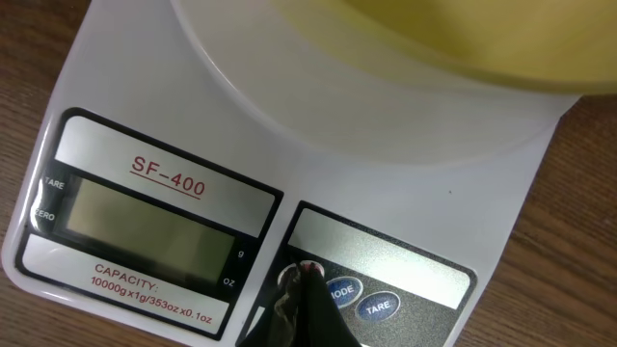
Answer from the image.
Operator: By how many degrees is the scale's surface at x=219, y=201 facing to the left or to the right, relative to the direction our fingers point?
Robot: 4 deg to the right
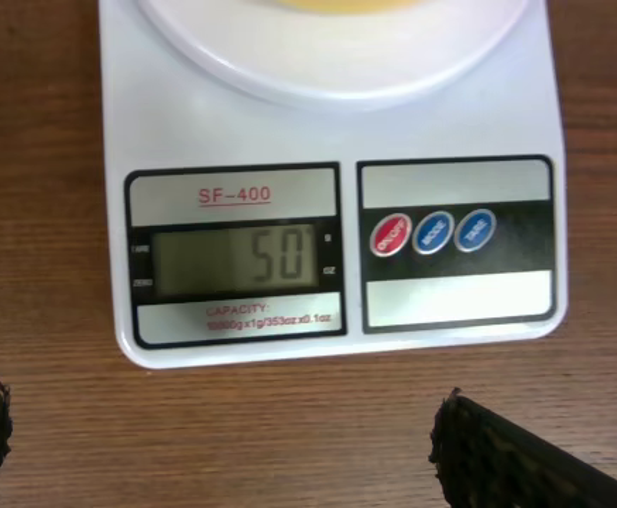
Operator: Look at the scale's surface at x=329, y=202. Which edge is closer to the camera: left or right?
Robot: the left edge
